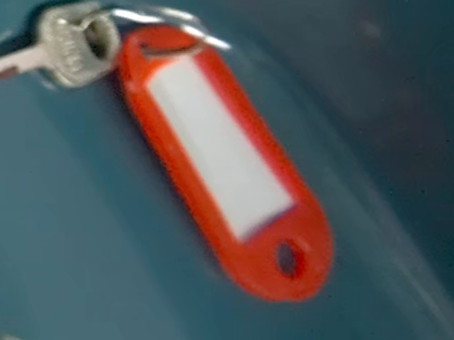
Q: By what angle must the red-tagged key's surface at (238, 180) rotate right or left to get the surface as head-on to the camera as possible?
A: Turn it left by 42 deg.
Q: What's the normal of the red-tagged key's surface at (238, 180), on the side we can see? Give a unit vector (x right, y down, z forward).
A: x=0.66, y=-0.02, z=-0.75
